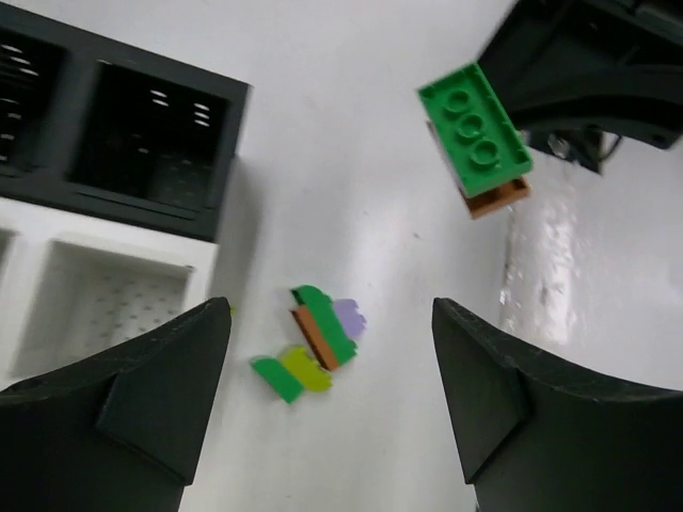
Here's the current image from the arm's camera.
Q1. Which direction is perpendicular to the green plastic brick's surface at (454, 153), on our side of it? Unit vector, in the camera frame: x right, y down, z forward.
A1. [-0.38, -0.27, -0.89]

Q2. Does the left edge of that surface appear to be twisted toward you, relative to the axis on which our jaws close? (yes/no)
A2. No.

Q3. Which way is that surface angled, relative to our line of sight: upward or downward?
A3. Upward.

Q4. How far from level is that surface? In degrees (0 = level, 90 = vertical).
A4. 41°.

